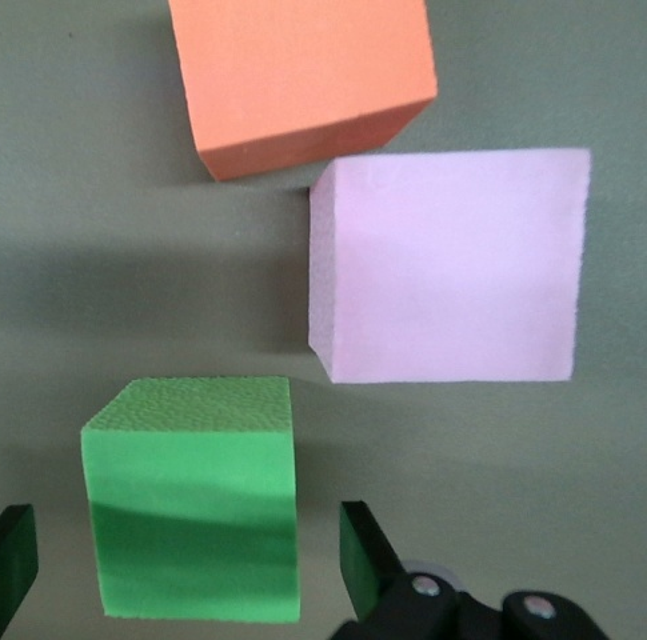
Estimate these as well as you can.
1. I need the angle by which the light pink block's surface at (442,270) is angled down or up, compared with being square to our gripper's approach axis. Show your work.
Normal (right, down, forward): (0.10, 0.12, -0.99)
Fingers: (-0.20, -0.11, 0.97)
Result: 0°.
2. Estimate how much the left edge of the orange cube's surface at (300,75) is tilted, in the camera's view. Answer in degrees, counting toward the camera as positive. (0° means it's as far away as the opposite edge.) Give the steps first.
Normal (right, down, forward): (0.10, 0.19, -0.98)
Result: 3
